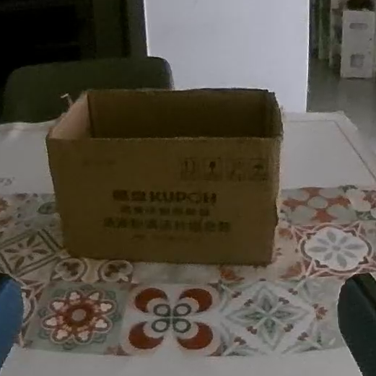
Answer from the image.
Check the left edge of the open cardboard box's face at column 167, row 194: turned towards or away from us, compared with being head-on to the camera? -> Away.
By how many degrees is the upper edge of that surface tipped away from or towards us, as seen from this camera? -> Towards by 32 degrees.
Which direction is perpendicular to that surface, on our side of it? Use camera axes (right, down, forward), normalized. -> (-0.11, 0.52, -0.85)
